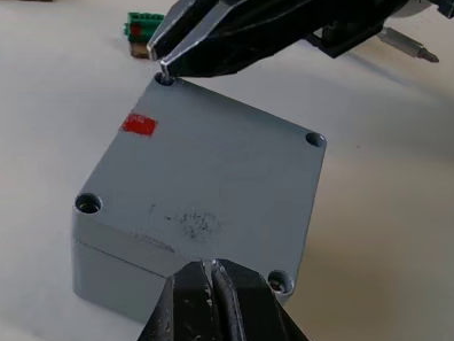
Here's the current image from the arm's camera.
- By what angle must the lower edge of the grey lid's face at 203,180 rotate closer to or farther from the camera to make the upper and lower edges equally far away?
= Turn it farther from the camera by 38 degrees
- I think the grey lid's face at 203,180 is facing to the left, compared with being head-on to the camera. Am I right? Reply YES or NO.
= NO
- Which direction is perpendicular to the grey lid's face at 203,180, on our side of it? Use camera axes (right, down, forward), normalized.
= (0.25, -0.62, -0.75)
